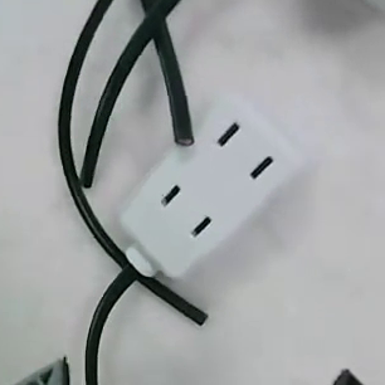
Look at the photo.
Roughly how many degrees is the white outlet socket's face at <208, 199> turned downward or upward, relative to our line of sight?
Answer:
Downward by 6 deg.
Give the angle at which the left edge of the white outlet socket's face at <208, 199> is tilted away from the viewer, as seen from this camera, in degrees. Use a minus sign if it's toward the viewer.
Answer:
14
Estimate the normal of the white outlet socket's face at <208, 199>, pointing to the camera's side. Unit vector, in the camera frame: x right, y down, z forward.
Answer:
x=-0.27, y=0.08, z=-0.96
